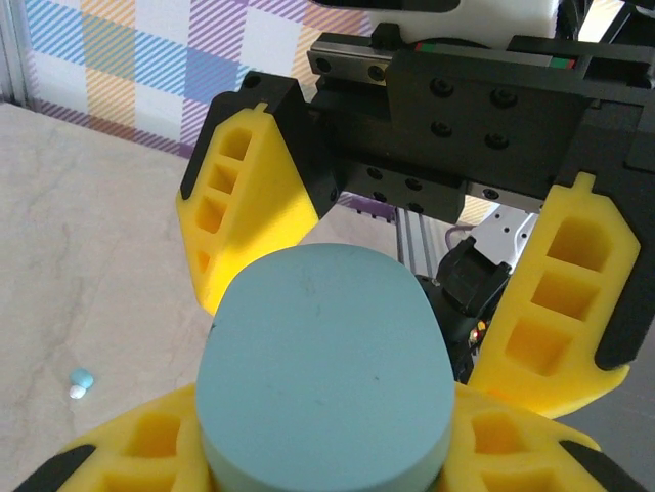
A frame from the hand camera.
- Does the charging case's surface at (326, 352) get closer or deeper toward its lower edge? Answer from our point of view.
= Closer.
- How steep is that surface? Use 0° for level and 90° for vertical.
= 17 degrees.
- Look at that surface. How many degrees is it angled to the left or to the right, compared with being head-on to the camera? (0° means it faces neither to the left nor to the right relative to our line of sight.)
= 0 degrees.
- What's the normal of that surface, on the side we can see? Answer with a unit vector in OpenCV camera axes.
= x=0.01, y=-0.82, z=-0.57
